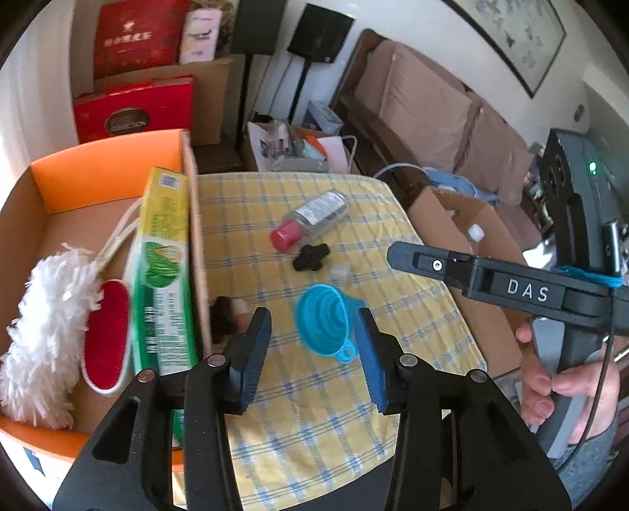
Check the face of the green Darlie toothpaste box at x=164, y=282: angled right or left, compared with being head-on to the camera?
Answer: Right
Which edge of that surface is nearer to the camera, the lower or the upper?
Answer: Lower
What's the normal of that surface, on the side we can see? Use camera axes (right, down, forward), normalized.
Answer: x=0.68, y=-0.49, z=-0.55
